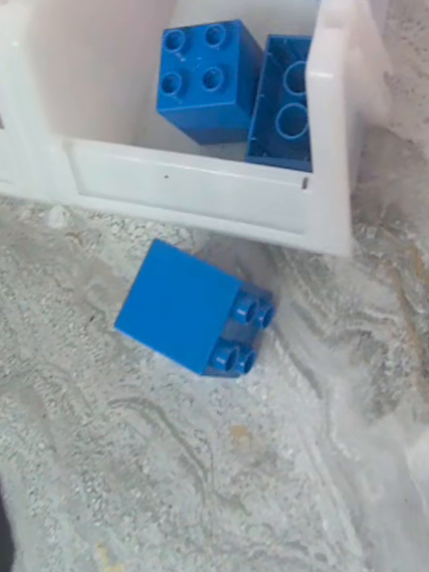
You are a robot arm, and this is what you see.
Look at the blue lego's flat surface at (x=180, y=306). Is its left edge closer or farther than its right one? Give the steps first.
Normal (right, down, forward): [-0.41, -0.15, -0.90]
Result: Farther.
